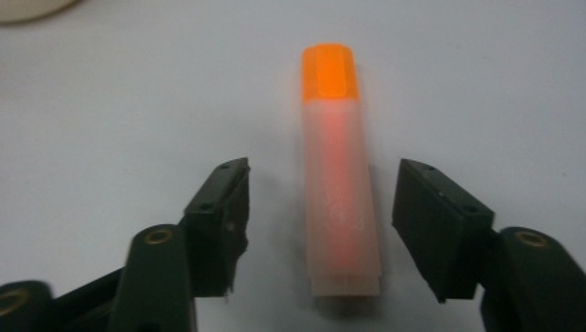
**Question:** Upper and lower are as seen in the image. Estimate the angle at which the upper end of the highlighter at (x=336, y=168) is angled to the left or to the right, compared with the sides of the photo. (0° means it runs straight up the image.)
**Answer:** 5° left

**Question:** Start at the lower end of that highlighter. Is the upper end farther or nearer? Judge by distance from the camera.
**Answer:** Farther

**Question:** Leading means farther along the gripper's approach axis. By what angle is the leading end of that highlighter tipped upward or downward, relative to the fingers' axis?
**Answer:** 48° up

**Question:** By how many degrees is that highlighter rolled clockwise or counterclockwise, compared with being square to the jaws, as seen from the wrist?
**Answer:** 1° CCW

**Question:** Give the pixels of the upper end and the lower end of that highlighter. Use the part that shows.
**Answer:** (x=326, y=43) and (x=345, y=295)

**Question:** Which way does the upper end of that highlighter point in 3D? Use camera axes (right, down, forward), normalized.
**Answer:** [-0.01, -0.92, 0.40]

